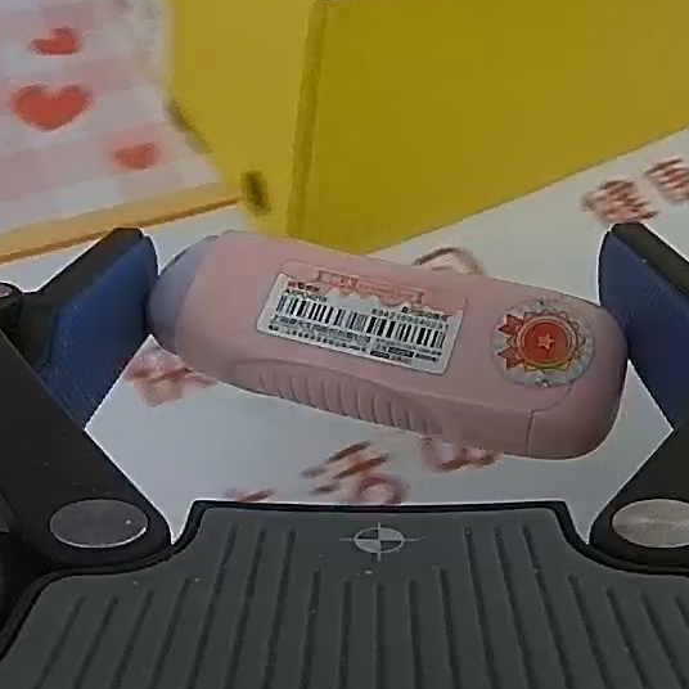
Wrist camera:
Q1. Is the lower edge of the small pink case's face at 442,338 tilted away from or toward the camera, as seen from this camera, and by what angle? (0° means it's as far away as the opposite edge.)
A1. Toward by 27 degrees.

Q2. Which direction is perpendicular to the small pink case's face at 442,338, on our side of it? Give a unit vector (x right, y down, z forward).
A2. x=-0.15, y=-0.45, z=-0.88

